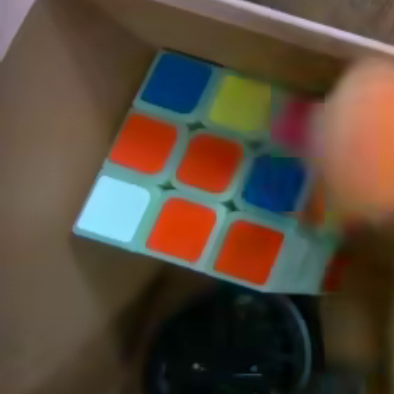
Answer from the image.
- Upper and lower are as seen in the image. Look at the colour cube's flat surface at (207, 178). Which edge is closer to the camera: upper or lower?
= the lower edge
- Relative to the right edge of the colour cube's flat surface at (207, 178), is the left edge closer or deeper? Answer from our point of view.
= deeper
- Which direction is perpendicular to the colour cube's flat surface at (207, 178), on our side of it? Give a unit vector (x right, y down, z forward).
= (-0.46, -0.10, -0.88)
